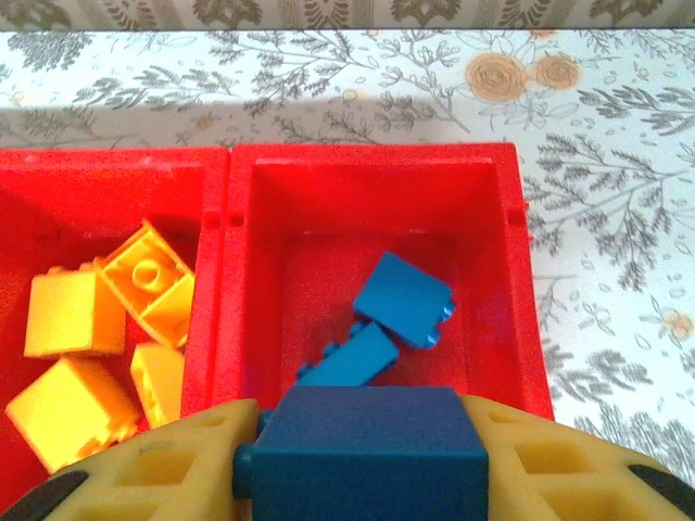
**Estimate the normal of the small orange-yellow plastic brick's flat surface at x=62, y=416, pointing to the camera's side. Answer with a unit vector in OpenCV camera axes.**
[0.00, -0.28, -0.96]

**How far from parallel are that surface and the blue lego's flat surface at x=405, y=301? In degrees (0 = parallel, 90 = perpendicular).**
2 degrees

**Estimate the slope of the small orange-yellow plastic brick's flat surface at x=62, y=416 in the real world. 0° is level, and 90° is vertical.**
2 degrees

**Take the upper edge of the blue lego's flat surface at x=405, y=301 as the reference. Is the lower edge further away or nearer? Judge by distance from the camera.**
nearer

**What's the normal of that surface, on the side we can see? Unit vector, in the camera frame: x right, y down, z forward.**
[-0.03, -0.30, -0.95]

